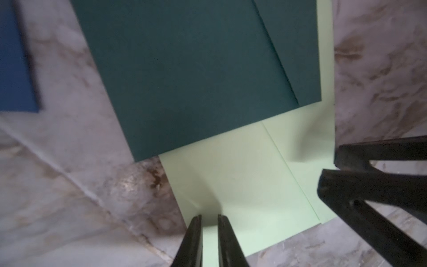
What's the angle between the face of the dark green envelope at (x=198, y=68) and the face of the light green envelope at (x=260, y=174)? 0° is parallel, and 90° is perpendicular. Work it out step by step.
Normal (right, down, forward): (0.20, 0.21, -0.96)
Other normal: (0.19, 0.21, -0.96)
Result: 1°

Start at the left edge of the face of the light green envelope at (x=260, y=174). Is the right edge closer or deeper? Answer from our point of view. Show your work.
Normal (right, down, forward): (0.19, 0.21, -0.96)
Result: deeper

